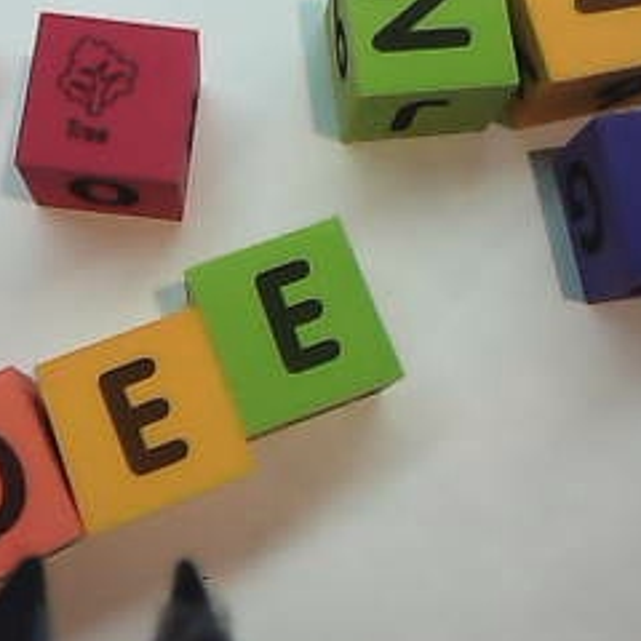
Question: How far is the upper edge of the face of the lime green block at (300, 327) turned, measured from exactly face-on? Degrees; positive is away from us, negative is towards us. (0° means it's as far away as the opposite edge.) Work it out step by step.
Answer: Normal (right, down, forward): [0.10, -0.13, -0.99]
Result: 7

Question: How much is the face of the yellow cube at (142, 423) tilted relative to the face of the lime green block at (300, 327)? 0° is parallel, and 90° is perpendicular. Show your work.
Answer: Normal (right, down, forward): [0.10, -0.15, -0.98]
Other normal: [0.10, -0.13, -0.99]
Result: 1 deg

